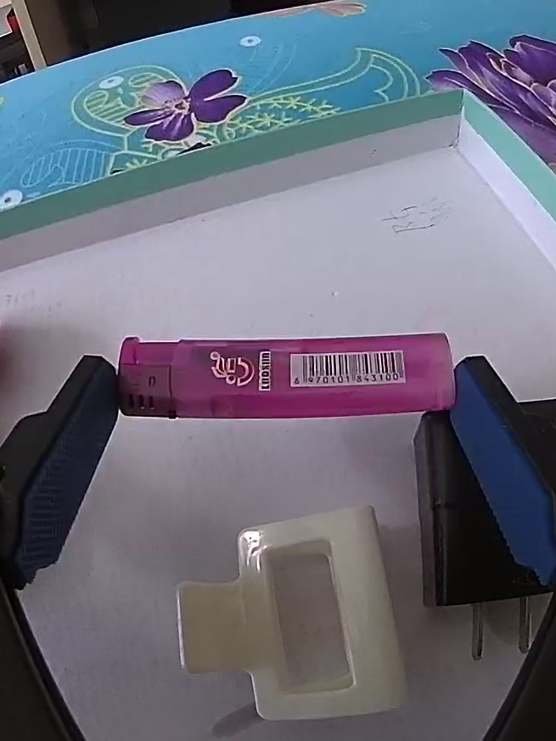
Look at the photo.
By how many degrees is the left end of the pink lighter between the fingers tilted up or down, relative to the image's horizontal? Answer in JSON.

{"direction": "down", "degrees": 1}

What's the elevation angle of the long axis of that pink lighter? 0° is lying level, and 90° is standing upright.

4°.

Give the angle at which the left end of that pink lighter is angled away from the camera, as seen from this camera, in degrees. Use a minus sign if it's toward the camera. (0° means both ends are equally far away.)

1

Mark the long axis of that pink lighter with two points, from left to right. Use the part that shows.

118,378 and 454,370

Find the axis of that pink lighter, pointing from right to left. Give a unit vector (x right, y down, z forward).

[-1.00, 0.02, 0.03]

